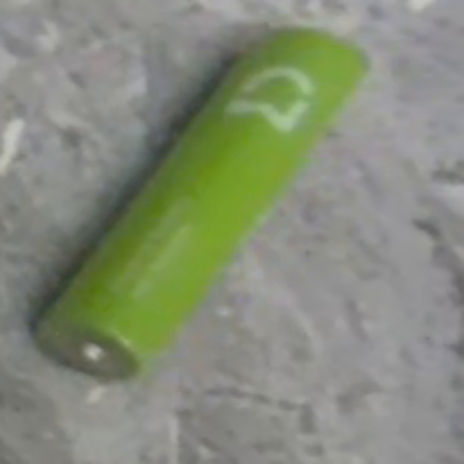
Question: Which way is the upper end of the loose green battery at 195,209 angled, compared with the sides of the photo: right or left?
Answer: Right.

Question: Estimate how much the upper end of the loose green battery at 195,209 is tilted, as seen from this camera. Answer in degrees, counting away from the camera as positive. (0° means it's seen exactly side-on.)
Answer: 33

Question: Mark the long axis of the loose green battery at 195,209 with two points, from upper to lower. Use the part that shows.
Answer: 326,33 and 77,370

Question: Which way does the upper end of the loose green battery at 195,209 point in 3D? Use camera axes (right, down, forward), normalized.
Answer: (0.41, -0.74, 0.53)

